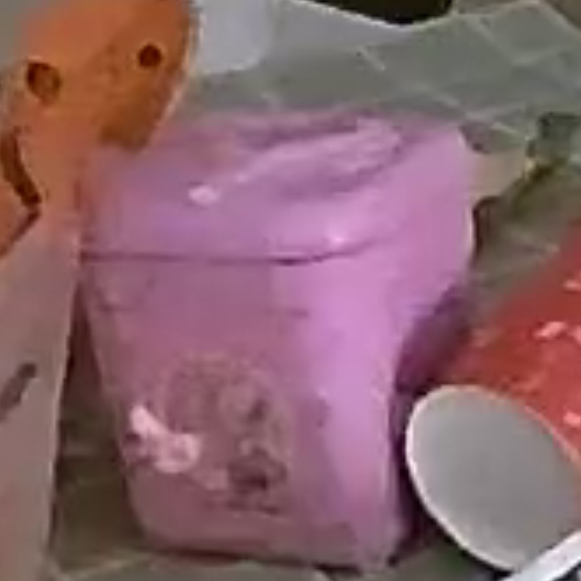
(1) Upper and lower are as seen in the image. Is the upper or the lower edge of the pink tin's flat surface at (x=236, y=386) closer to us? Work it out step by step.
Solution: Normal (right, down, forward): x=-0.40, y=0.45, z=-0.80
Result: upper
